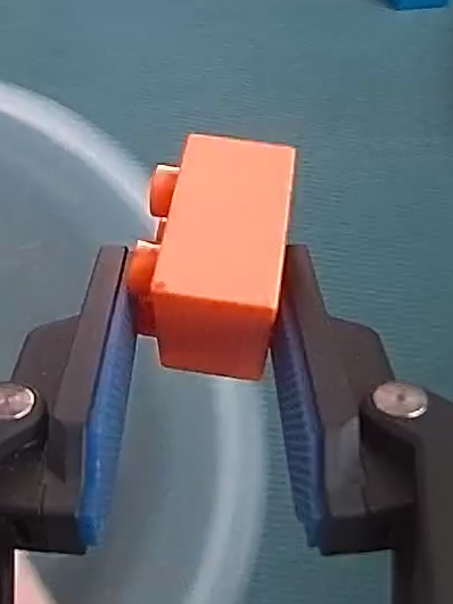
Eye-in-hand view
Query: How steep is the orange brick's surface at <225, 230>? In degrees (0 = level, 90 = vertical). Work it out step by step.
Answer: Normal (right, down, forward): [0.10, -0.36, -0.93]
Up: [0.13, -0.47, -0.88]
Result: 7 degrees
